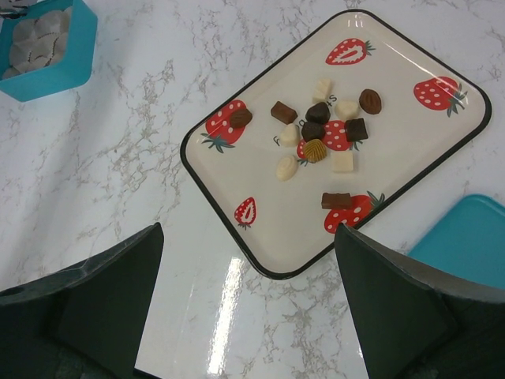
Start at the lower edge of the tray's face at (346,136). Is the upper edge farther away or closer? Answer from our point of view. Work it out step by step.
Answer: Normal (right, down, forward): [-0.26, -0.30, -0.92]
Result: Farther away
